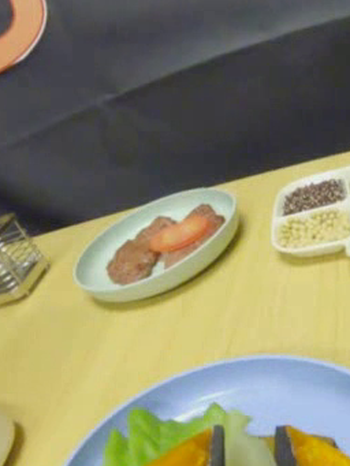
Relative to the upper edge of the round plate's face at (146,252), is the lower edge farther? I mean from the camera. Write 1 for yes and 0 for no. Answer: 0
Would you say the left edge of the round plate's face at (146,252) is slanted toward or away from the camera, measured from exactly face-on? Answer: away
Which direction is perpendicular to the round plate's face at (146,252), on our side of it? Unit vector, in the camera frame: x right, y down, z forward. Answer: (-0.48, -0.77, -0.41)
